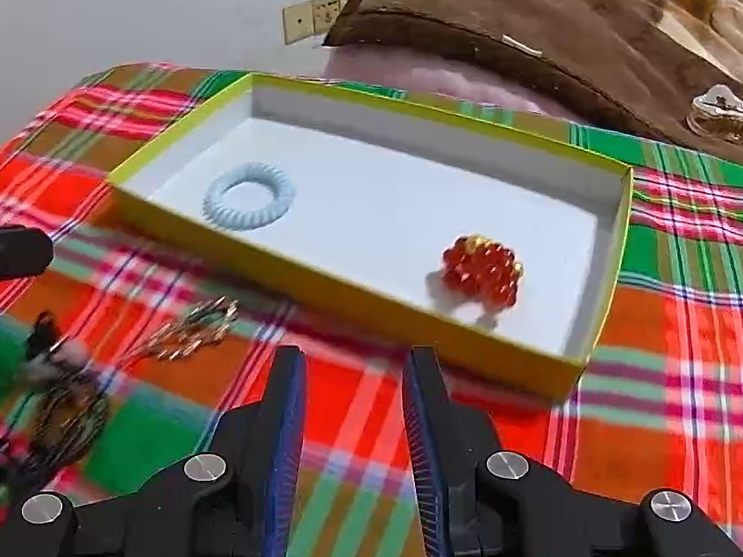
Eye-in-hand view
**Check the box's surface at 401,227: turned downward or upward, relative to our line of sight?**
up

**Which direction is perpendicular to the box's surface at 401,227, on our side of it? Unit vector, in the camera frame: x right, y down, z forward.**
x=-0.03, y=-0.68, z=-0.74

